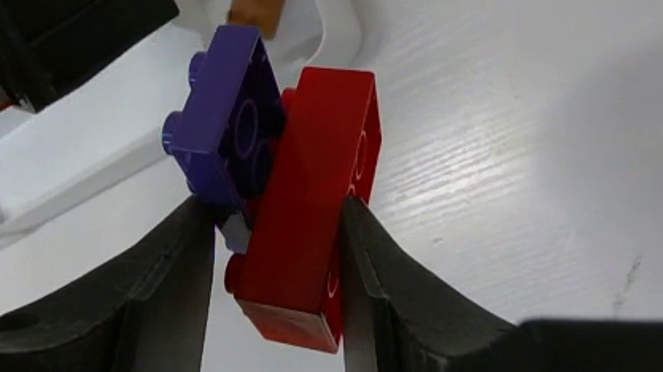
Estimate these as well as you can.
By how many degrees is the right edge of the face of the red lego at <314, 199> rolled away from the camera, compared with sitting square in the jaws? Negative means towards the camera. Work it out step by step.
Normal (right, down, forward): x=-0.08, y=-0.47, z=-0.88
Line between the fingertips: x=1.00, y=0.00, z=0.04
Result: -7
